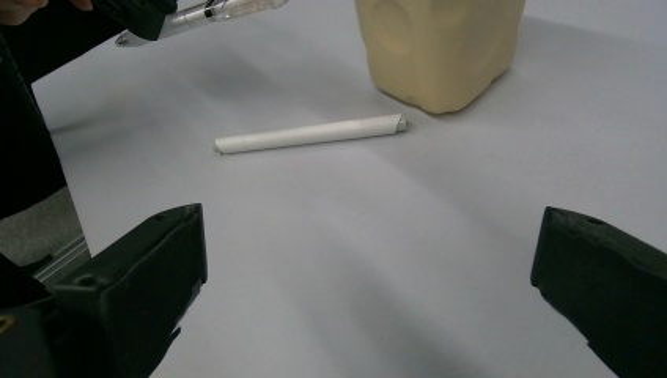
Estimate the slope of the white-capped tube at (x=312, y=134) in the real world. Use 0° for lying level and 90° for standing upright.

1°

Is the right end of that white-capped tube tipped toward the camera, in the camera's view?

yes

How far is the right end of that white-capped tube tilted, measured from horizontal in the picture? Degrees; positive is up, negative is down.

7

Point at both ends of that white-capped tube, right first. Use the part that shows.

(x=406, y=122) and (x=216, y=146)

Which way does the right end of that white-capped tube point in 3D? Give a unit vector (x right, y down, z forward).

x=0.96, y=-0.07, z=-0.28

